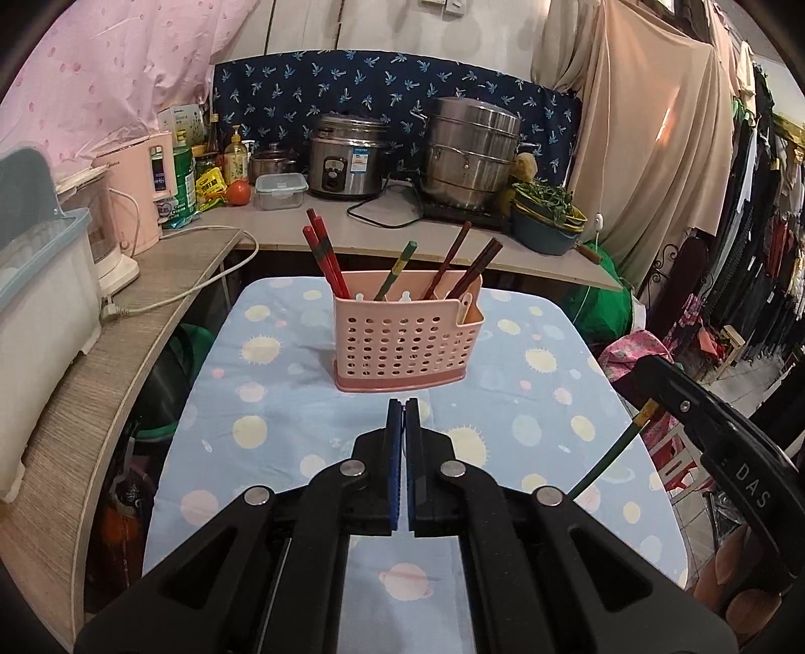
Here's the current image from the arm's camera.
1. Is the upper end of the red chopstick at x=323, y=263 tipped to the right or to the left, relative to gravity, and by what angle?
To the left by 18 degrees
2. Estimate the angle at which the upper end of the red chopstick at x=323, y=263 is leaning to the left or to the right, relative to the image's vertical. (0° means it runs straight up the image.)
To the left by 25 degrees
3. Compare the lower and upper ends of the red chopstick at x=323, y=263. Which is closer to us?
The upper end
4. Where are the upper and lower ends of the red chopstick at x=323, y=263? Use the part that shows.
x=306, y=225 and x=341, y=301
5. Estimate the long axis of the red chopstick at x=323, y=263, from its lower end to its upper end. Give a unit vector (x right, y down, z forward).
(-0.11, -0.49, -0.87)
